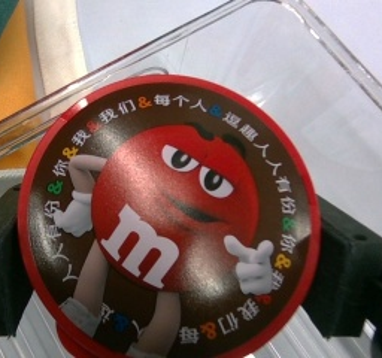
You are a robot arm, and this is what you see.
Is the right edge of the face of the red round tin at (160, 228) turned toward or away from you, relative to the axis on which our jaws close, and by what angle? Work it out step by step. Normal (right, down, forward): (0.18, -0.24, -0.96)
Line between the fingertips: (0.98, 0.01, 0.20)
Result: Toward by 1°.
